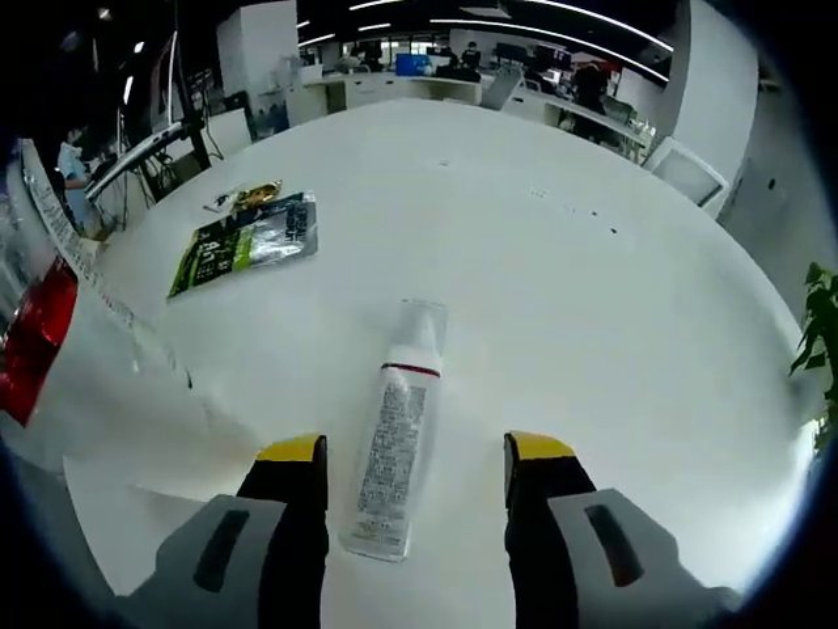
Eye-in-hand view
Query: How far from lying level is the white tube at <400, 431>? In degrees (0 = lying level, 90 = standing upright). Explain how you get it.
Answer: Ends: upper <428, 302>; lower <371, 557>
Axis, lower to upper (right, down, forward): x=0.18, y=-0.77, z=0.62
Up: x=0.02, y=-0.61, z=-0.79
Result: 1 deg.
